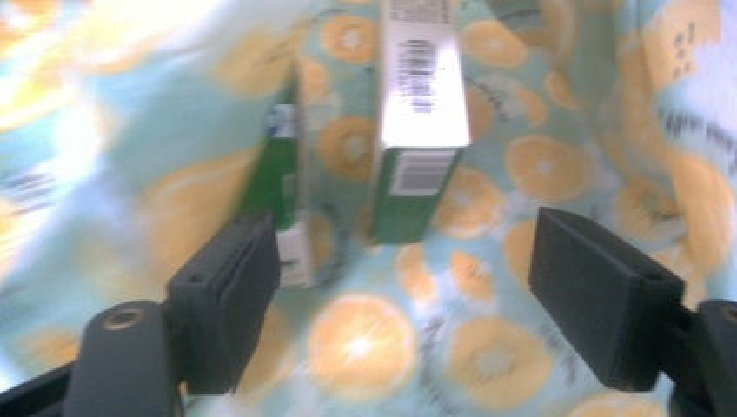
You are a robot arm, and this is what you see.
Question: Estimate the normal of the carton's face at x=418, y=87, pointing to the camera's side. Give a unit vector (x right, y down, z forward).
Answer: [0.06, -0.40, -0.91]

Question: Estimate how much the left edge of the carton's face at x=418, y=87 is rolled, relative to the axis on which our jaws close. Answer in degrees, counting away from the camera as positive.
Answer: -3

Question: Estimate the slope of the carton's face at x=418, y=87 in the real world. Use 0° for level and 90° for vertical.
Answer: 2 deg

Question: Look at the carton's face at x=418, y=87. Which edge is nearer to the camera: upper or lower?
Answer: Lower

